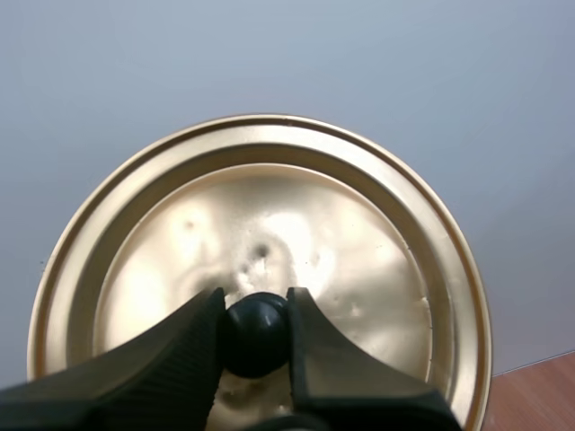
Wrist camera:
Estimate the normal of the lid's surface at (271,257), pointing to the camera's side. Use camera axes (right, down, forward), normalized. (-0.02, -0.22, -0.98)
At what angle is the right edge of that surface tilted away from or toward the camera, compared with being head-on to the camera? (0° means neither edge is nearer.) 4° toward the camera
